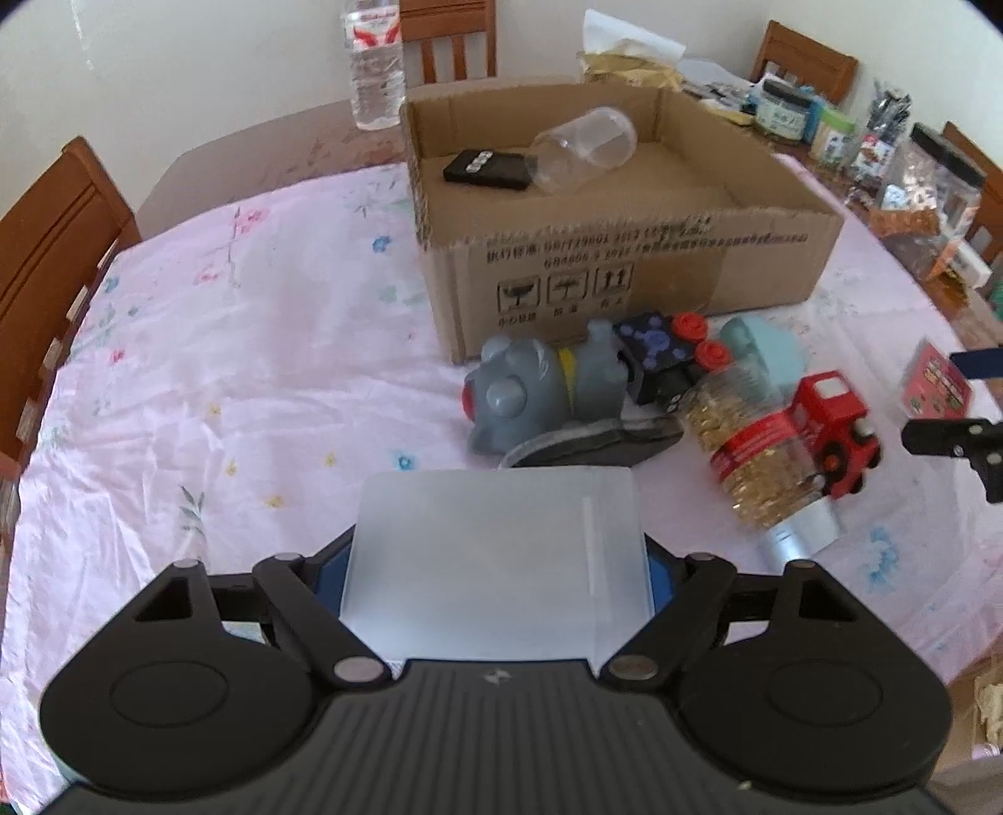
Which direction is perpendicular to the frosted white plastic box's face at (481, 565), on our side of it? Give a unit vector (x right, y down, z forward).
[-0.02, -0.56, -0.83]

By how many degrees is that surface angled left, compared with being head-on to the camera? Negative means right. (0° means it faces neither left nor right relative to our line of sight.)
3

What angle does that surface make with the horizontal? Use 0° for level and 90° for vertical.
1 degree

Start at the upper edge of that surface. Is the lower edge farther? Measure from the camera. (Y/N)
N

